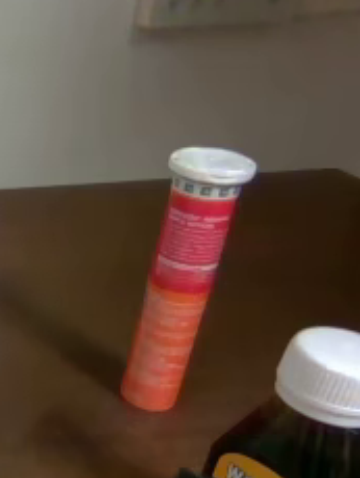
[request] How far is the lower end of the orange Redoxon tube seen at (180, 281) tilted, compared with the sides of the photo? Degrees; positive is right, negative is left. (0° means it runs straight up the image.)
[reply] -17
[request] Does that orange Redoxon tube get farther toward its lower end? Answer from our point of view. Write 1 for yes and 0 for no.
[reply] 1
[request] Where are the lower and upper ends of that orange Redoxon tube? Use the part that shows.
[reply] (142, 408) and (219, 149)
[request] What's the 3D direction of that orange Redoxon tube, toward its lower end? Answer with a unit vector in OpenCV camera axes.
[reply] x=-0.21, y=0.89, z=0.40
